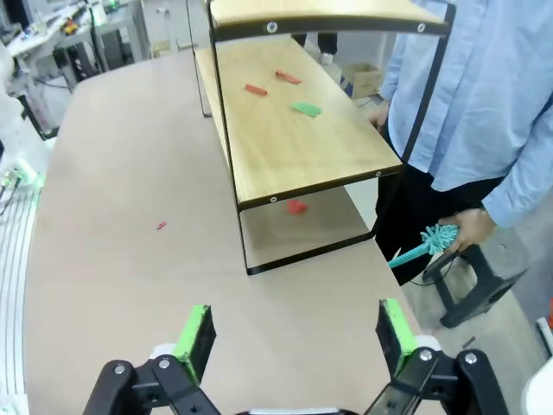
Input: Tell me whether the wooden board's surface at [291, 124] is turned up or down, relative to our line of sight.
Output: up
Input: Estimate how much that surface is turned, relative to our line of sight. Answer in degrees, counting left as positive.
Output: -4
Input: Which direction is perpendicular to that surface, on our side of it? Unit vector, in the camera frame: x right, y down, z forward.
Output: x=0.01, y=-0.61, z=-0.79
